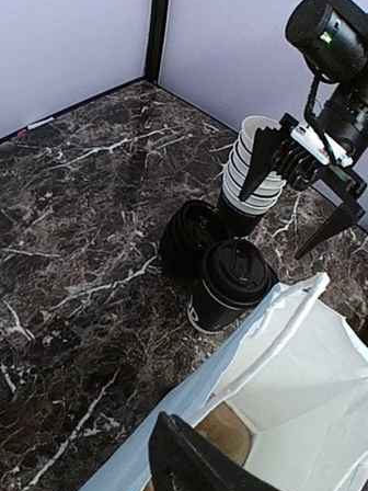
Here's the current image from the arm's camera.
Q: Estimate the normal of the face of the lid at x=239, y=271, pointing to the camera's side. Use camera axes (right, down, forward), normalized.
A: x=0.27, y=-0.57, z=-0.78
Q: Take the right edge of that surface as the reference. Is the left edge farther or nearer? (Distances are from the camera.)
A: nearer
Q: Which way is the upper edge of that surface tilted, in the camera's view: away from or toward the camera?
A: away
